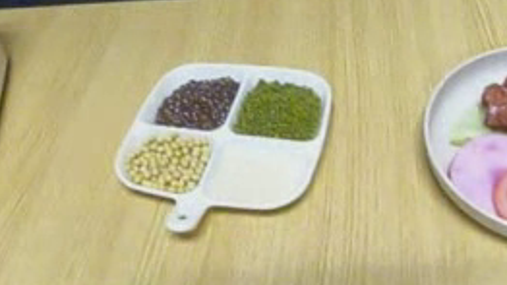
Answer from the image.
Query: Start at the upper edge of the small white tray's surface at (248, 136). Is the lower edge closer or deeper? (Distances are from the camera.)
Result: Closer
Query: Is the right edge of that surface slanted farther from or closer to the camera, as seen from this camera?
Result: Closer to the camera
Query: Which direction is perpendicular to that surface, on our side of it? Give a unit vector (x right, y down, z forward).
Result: x=-0.13, y=-0.69, z=-0.71
